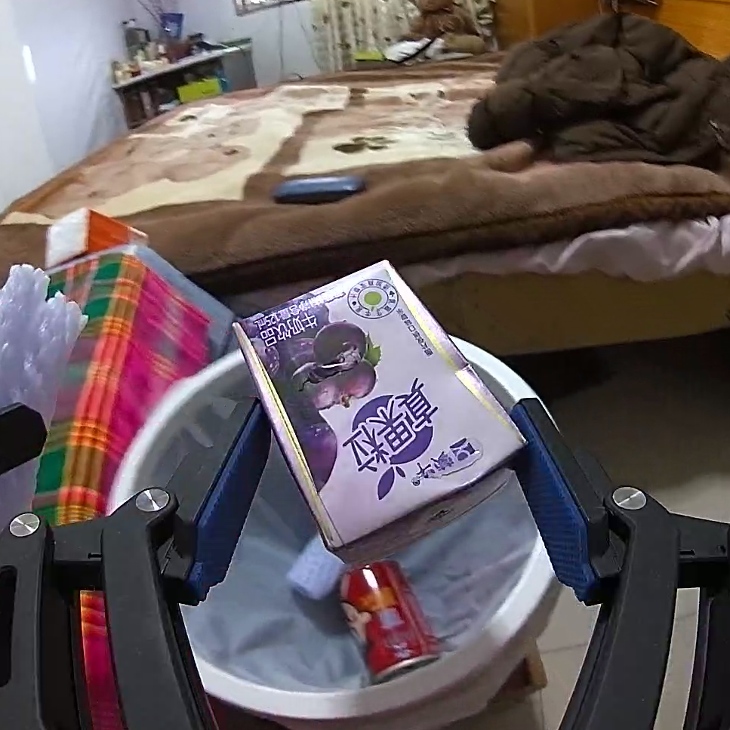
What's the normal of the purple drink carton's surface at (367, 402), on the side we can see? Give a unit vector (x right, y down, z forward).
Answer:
(-0.07, -0.53, -0.84)
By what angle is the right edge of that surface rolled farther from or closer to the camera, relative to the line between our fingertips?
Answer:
closer by 3 deg
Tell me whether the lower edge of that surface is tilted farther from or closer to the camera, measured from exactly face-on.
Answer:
closer
